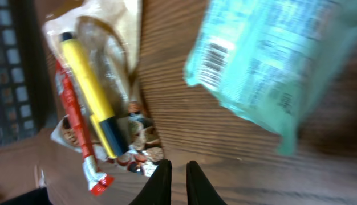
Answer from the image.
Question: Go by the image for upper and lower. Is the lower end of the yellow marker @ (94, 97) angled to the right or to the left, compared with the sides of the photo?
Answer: To the right.

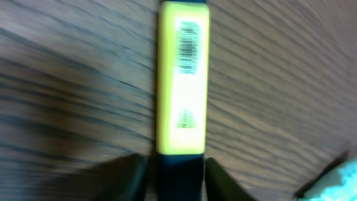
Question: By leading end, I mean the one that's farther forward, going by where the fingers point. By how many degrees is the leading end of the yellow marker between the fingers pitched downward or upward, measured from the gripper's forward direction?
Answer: 70° upward.

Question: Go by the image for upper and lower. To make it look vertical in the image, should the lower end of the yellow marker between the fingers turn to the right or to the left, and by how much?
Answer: Turn it 1° to the right.

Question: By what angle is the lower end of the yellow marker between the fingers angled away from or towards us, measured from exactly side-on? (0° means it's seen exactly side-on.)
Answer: 6° away from us.

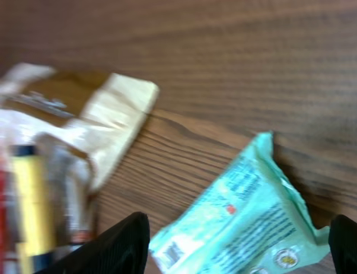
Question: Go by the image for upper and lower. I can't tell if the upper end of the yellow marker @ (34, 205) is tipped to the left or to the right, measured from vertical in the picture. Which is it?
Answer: To the left.

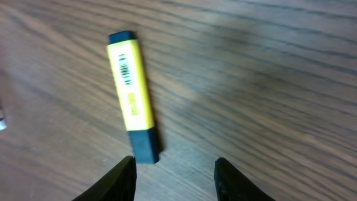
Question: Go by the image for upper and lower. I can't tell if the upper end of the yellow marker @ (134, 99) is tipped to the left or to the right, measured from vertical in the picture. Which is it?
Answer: To the left.

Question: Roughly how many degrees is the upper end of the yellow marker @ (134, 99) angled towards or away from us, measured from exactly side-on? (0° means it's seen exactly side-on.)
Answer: 10° towards us.

